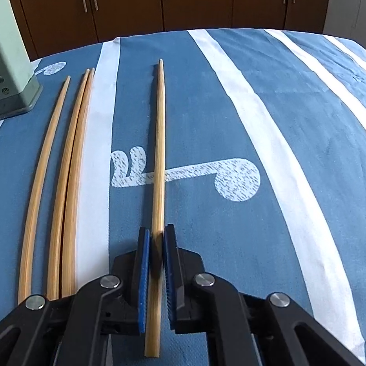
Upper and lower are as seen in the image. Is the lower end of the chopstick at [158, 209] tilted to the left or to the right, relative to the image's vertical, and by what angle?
Left by 2 deg.
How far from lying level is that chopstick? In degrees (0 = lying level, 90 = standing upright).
0 deg.
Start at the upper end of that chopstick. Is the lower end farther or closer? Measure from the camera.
Closer.
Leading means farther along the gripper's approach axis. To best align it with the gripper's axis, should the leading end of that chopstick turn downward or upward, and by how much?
Turn it down by 38 deg.
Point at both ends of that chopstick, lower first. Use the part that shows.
[153, 357] and [162, 59]
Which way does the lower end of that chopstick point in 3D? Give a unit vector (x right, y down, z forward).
[0.03, 0.82, -0.58]
